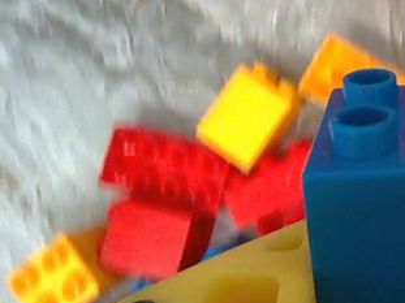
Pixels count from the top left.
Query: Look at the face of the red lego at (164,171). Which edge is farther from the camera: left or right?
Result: the left edge
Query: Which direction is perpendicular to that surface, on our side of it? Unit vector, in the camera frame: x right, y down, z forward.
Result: (-0.45, -0.03, -0.89)
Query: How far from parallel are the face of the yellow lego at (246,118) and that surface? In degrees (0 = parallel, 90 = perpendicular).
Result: 5 deg
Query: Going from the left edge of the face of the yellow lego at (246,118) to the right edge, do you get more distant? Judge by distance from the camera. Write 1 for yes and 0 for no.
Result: 0
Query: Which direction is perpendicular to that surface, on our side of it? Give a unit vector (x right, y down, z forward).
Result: (-0.41, 0.03, -0.91)
